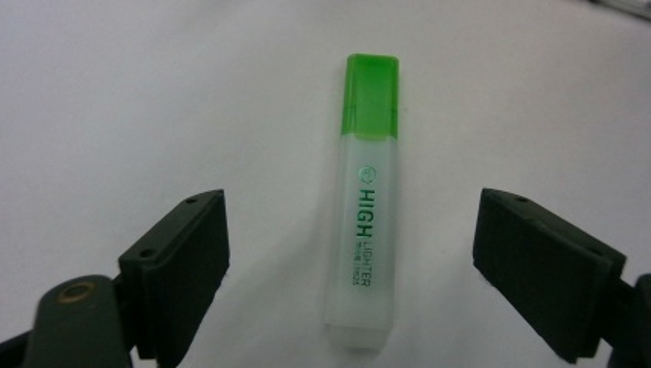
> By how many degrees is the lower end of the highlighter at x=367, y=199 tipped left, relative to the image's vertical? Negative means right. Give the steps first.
Ends: lower x=358, y=348; upper x=375, y=54
Result: 3
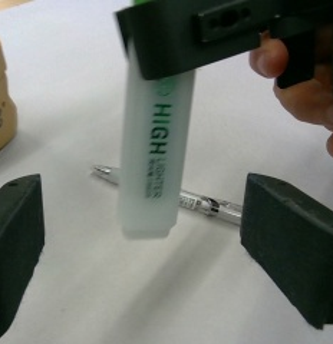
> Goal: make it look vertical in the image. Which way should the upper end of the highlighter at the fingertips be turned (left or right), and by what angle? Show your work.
Ends: upper x=167, y=45; lower x=141, y=240
Result: Turn it 8° left
